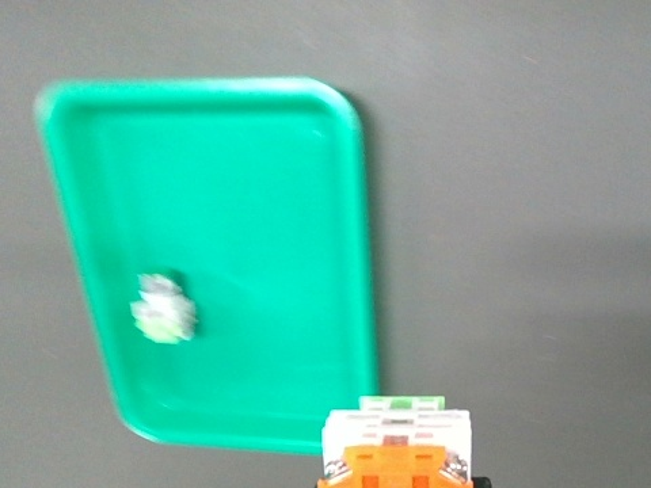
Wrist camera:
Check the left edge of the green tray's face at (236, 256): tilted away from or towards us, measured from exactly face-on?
away
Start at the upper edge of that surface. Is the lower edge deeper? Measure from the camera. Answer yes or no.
yes
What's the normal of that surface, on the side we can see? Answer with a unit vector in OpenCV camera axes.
[-0.33, 0.23, -0.92]
